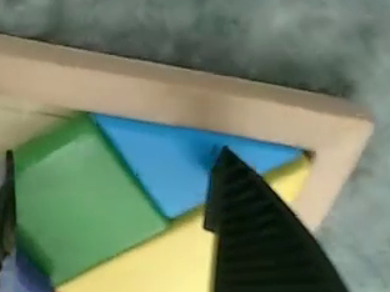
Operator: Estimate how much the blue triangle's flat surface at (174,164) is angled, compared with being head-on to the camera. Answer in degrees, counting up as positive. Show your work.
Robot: Normal (right, down, forward): [0.26, 0.56, -0.79]
Result: -37
